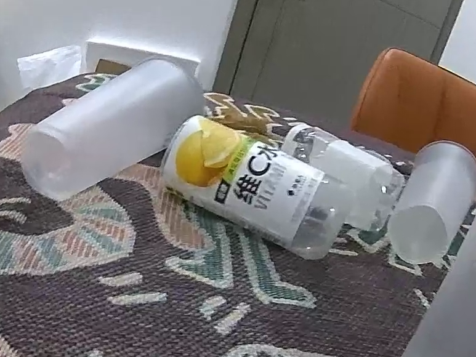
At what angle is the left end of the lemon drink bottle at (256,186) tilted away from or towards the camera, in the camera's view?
Away by 6 degrees.
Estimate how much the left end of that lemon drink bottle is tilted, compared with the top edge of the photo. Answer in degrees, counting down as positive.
-27
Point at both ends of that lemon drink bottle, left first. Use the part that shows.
(169,145) and (340,230)
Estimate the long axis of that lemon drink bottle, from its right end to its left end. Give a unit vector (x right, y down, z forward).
[-0.89, -0.44, 0.14]
